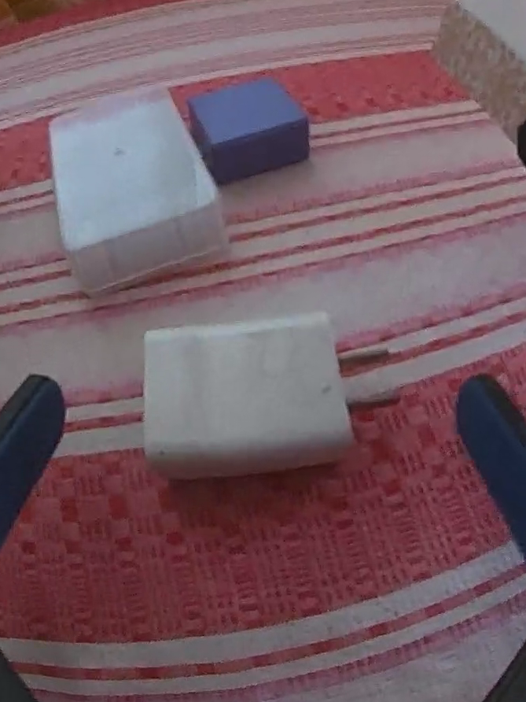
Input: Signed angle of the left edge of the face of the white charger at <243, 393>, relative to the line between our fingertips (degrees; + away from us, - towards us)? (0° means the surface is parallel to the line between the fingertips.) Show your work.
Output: Normal (right, down, forward): [-0.04, -0.44, -0.90]
Line between the fingertips: [1.00, 0.00, 0.02]
Result: 4
